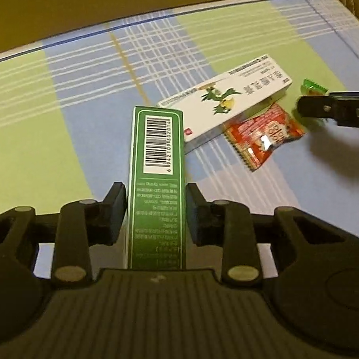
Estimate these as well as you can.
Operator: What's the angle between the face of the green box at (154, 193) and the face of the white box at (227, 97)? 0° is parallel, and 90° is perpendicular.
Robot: 6°
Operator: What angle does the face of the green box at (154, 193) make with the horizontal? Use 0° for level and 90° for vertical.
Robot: 5°
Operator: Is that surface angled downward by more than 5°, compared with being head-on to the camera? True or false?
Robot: false
